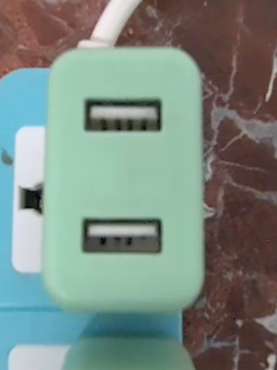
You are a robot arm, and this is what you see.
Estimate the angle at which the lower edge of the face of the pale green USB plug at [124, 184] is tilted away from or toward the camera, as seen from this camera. toward the camera by 6 degrees
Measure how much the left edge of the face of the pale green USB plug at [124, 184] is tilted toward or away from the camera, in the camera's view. away from the camera by 3 degrees
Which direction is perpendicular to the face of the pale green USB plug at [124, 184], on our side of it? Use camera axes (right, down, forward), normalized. [-0.02, -0.10, -1.00]
